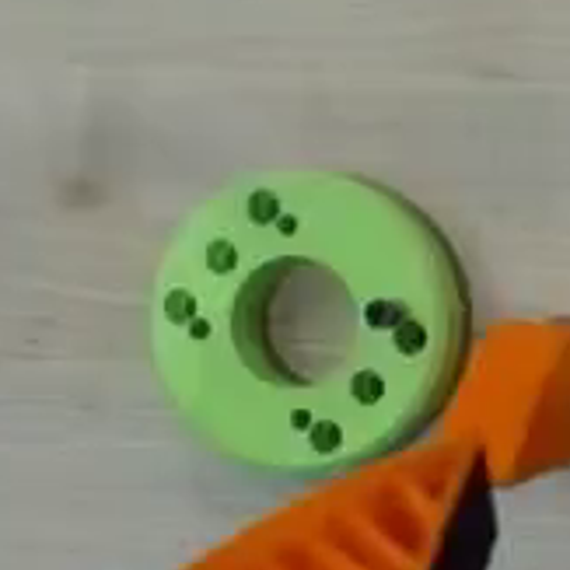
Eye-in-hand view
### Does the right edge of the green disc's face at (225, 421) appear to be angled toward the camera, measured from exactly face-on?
yes

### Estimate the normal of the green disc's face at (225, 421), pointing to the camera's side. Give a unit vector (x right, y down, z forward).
x=-0.42, y=-0.05, z=-0.91

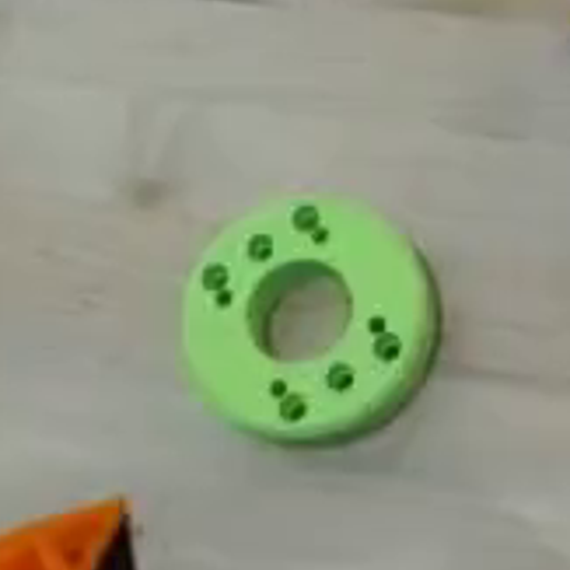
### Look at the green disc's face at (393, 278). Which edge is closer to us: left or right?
the right edge

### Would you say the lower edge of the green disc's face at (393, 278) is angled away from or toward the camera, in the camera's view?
toward the camera

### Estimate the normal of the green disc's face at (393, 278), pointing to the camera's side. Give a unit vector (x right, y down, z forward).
x=-0.30, y=-0.33, z=-0.89

